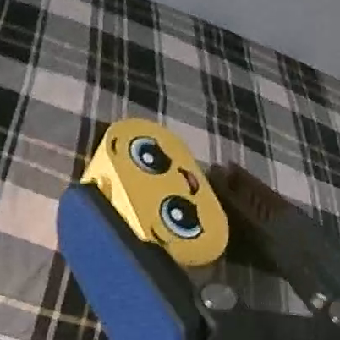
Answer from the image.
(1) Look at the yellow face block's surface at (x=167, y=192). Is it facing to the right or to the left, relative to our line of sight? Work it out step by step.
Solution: Normal (right, down, forward): [0.46, -0.64, -0.62]
Result: right
